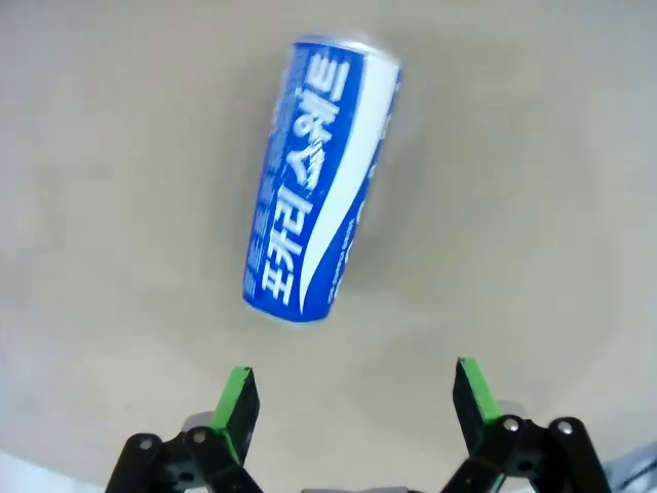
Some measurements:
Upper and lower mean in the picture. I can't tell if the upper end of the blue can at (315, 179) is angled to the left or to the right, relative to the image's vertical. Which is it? To the right
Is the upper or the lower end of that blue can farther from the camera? The lower end
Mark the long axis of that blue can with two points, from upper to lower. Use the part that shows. (349, 39) and (283, 319)
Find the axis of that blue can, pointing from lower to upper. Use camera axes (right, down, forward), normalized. x=0.23, y=-0.90, z=-0.37
